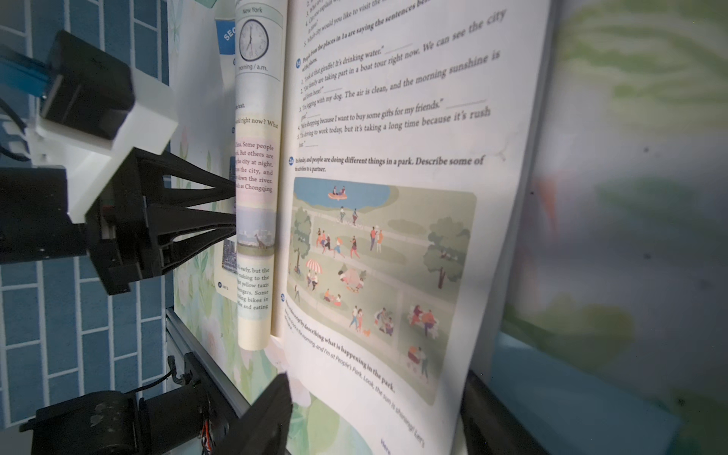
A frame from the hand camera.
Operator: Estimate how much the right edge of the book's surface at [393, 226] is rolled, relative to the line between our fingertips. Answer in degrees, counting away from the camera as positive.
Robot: -41
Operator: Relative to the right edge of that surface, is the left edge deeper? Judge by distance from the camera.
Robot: Yep.
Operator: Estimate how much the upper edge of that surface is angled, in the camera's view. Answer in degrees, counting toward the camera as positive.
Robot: 2
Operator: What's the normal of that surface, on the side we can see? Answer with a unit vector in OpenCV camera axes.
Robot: (-0.67, 0.03, -0.75)
